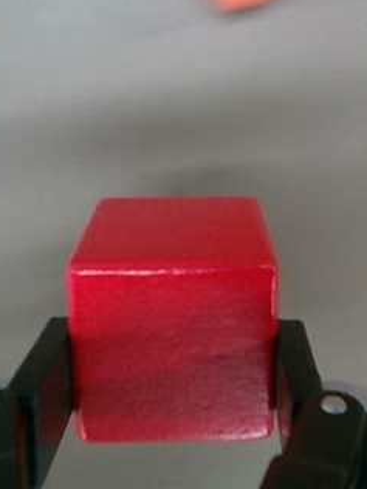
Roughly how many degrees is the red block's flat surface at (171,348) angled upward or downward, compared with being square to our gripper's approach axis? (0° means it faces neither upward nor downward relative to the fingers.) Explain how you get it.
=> Normal (right, down, forward): x=-0.02, y=0.35, z=-0.94
Fingers: x=0.05, y=-0.28, z=0.96
Result: Down by 4 degrees
